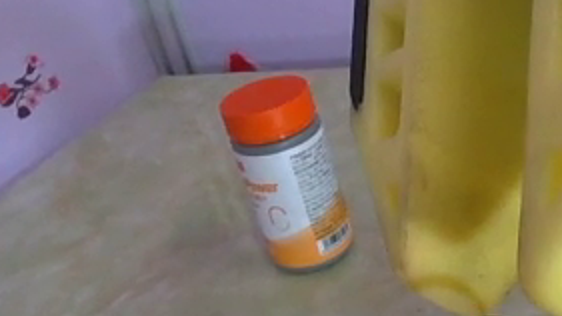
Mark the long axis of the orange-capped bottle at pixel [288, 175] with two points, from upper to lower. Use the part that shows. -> [261, 78] and [315, 269]
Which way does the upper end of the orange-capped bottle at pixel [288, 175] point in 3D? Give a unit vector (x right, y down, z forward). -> [-0.25, -0.88, -0.40]
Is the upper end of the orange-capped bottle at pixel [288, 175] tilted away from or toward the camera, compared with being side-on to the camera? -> Toward.
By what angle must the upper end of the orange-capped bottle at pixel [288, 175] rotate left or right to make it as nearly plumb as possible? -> Turn it 2° left.
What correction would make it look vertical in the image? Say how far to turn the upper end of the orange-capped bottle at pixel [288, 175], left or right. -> Turn it 16° right.
